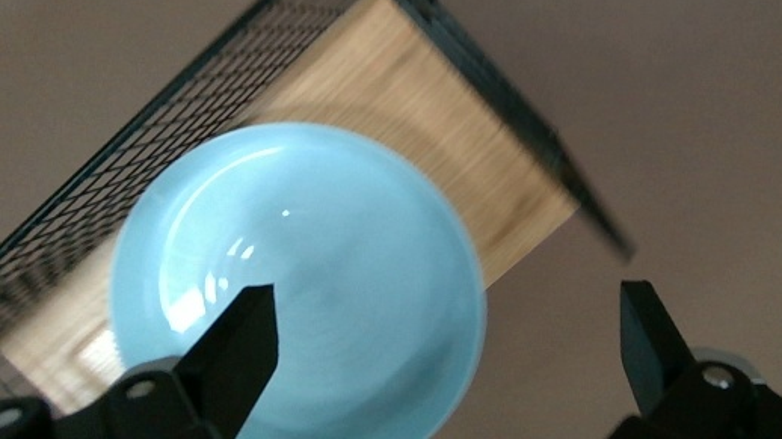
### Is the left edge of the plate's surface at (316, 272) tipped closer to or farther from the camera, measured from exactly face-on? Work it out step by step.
Normal (right, down, forward): [-0.17, 0.30, -0.94]
Result: Farther.

